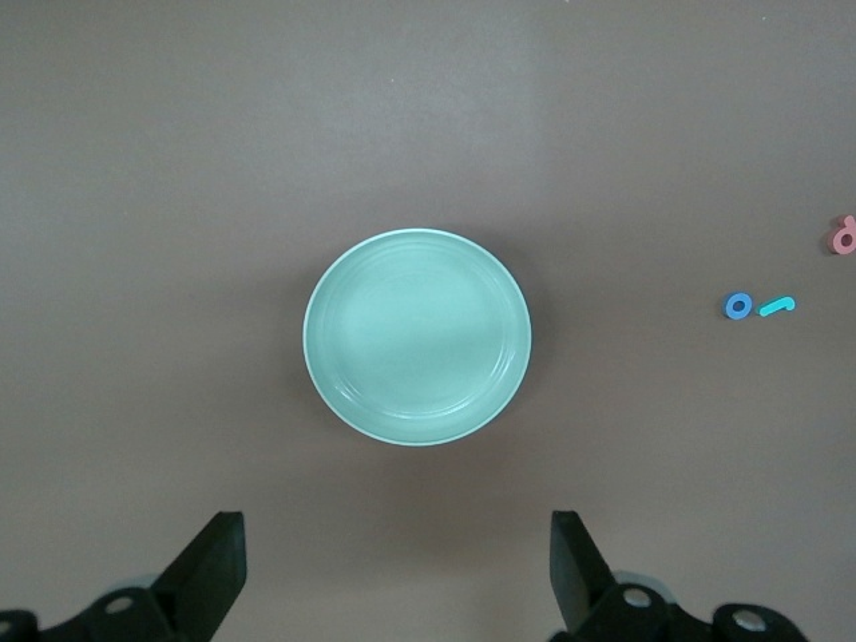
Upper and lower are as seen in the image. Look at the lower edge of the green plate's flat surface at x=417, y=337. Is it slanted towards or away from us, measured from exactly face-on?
Away
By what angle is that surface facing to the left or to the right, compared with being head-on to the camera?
0 degrees
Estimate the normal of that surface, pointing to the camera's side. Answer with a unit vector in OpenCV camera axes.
[0.02, 0.23, -0.97]
